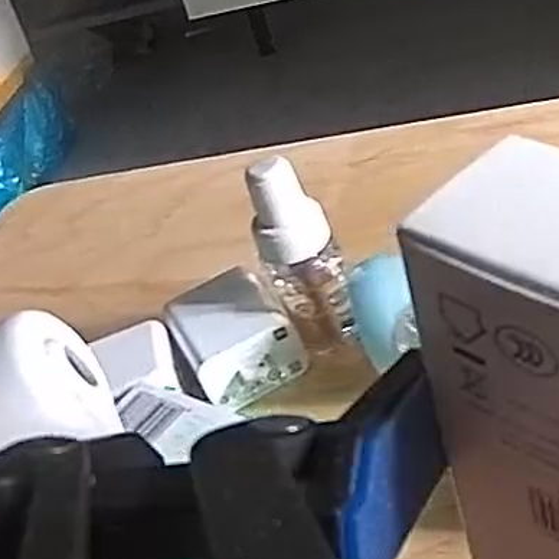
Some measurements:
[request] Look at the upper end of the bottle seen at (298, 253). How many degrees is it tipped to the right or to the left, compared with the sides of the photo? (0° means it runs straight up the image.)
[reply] Left by 22 degrees.
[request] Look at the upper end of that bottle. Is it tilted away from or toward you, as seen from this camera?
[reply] Toward.
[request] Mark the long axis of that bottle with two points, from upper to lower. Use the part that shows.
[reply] (262, 159) and (337, 346)
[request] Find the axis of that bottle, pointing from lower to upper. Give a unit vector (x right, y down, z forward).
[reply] x=-0.36, y=-0.87, z=-0.34
